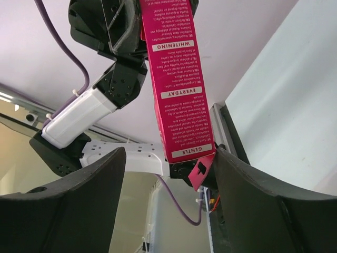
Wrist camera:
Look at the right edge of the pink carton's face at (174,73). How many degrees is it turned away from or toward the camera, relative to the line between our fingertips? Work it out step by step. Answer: Normal (right, down, forward): (0.09, -0.01, -1.00)
Line between the fingertips: (1.00, -0.01, -0.02)
Result: Away from the camera by 6°.
